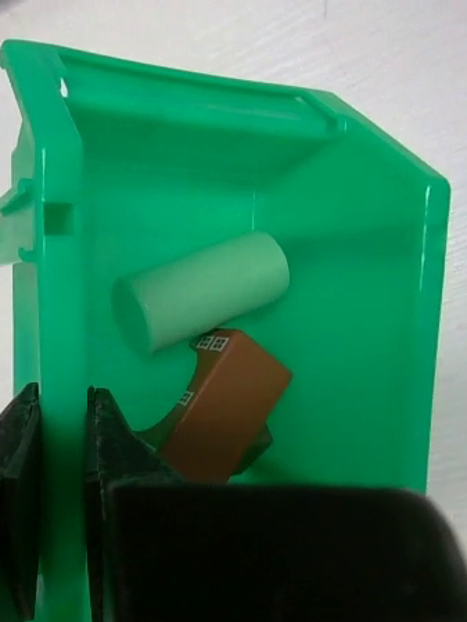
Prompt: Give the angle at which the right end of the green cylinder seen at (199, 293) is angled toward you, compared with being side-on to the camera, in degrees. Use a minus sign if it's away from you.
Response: -24

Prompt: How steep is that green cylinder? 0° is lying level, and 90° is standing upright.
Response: 27 deg

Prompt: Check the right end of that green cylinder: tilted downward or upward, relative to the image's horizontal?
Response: up

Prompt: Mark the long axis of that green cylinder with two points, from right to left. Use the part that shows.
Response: (284, 254) and (120, 329)

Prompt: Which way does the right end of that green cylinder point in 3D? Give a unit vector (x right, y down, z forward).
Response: [0.81, -0.39, 0.43]

